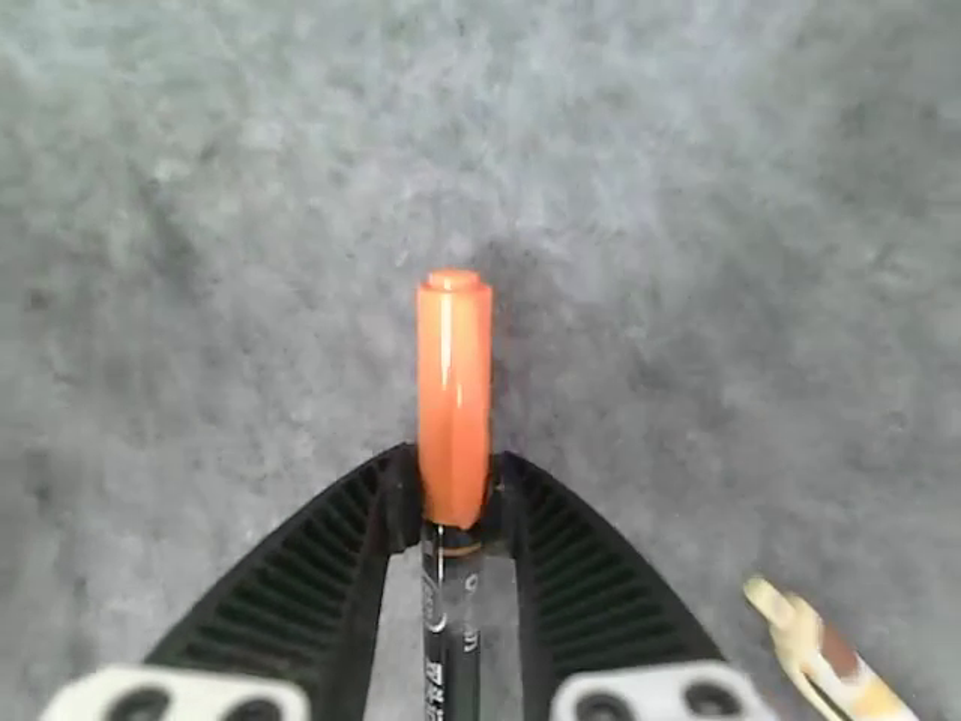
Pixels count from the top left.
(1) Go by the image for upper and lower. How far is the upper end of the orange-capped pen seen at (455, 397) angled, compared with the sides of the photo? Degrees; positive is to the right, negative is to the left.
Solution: -1
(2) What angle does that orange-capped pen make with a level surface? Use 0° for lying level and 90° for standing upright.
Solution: 5 deg
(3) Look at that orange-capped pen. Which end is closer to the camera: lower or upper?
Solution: the upper end
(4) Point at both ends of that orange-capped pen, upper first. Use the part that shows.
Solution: (453, 268) and (456, 529)
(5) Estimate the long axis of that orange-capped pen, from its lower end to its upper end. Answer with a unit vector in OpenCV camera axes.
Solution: [0.00, -0.95, -0.32]
